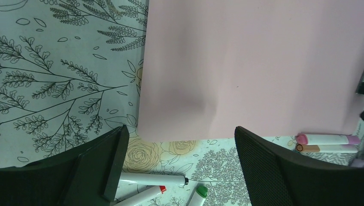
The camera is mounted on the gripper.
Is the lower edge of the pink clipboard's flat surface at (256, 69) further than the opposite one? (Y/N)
Y
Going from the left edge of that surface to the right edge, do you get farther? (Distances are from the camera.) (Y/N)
Y
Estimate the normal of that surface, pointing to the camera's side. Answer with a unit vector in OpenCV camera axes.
[0.33, 0.29, -0.90]
